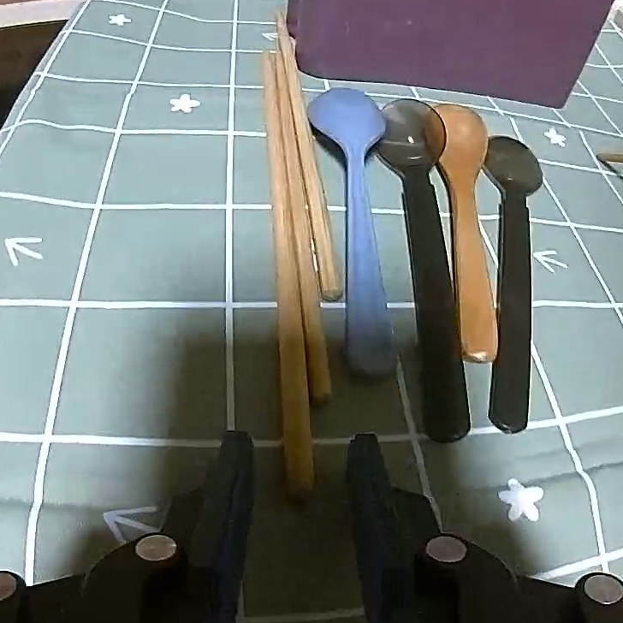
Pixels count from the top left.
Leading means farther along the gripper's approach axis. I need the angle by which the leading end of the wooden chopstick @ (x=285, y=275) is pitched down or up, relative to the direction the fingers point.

up by 37 deg

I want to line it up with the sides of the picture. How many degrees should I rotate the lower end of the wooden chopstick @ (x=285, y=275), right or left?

turn it left by 5 deg

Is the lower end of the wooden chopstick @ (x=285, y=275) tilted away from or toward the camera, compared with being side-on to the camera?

toward the camera

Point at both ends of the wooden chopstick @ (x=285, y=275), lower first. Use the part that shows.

(x=303, y=498) and (x=268, y=53)

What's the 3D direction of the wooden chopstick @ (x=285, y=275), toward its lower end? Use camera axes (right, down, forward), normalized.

[0.09, 0.80, -0.60]

